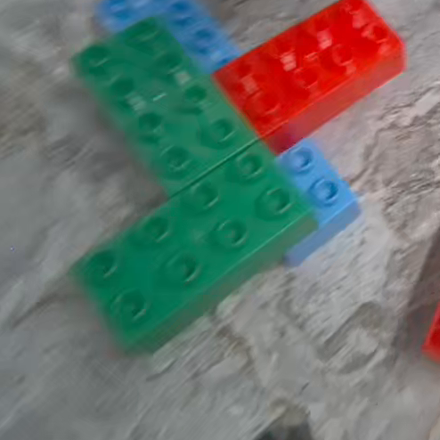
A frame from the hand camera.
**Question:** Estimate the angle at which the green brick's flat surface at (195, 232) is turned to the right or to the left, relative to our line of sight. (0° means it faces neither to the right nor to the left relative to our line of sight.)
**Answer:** 14° to the left

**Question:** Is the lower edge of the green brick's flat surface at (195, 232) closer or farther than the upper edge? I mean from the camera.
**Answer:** Closer

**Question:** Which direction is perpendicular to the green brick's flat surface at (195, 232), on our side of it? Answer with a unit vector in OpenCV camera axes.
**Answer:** x=-0.20, y=-0.34, z=-0.92

